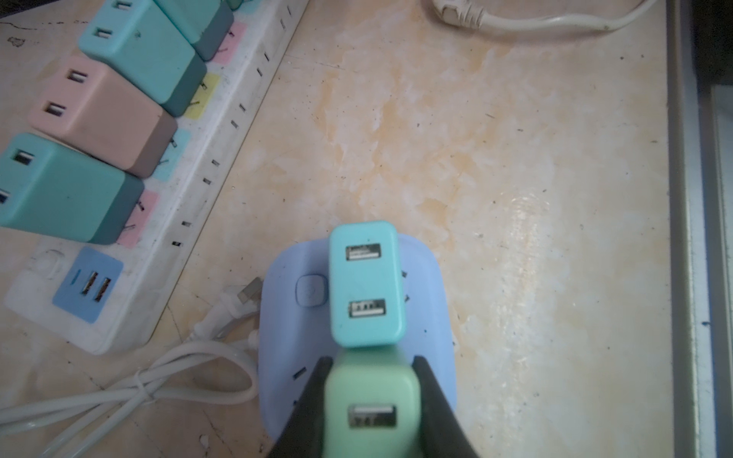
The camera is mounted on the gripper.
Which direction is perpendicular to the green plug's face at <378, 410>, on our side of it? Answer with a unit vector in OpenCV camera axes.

(-0.02, -0.15, -0.99)

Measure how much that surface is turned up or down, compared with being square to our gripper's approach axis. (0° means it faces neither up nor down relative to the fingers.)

up by 36°

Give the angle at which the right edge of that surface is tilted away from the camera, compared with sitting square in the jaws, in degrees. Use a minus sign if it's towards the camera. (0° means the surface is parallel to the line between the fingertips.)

-1

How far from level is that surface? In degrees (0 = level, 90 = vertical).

7°

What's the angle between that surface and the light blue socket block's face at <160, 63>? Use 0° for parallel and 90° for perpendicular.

82°

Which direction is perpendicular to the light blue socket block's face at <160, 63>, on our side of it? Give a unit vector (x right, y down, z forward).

(0.93, 0.30, -0.21)

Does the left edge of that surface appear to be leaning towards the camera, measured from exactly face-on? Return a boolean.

true

